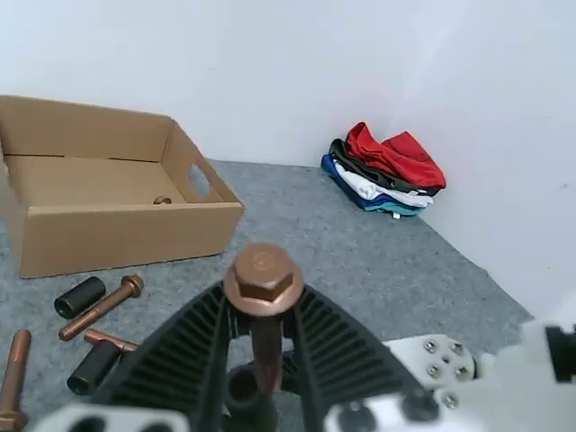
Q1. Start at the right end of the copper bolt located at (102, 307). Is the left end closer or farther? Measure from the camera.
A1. closer

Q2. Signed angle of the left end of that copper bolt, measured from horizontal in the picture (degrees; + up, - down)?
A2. -36

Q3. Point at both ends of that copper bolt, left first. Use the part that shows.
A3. (60, 338) and (141, 279)

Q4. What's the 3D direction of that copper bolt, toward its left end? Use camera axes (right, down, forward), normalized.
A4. x=-0.40, y=0.39, z=-0.83

